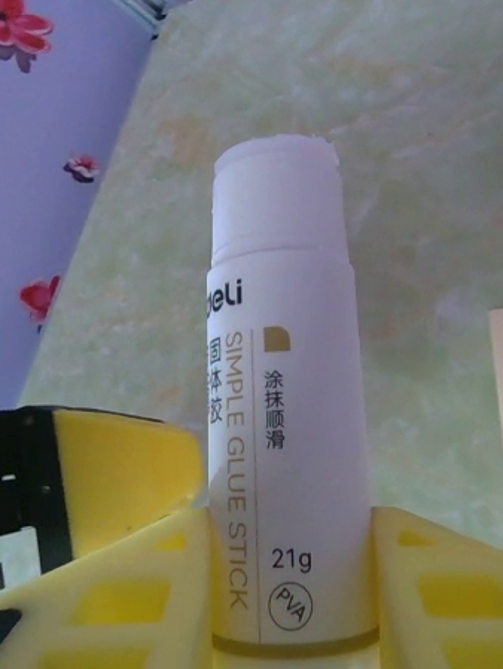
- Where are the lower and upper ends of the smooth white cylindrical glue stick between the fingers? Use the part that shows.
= (289, 652) and (275, 136)
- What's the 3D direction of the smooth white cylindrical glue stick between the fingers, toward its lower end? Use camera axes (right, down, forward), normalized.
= [0.01, 0.96, -0.26]
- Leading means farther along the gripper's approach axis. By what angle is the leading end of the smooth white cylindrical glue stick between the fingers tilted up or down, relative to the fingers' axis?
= up by 48°
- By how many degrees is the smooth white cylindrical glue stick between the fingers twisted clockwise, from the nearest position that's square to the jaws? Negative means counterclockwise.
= 0
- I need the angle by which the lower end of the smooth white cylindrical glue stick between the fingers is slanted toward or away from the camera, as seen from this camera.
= toward by 13°
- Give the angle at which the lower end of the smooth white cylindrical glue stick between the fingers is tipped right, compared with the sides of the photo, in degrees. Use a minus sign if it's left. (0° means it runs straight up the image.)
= 1
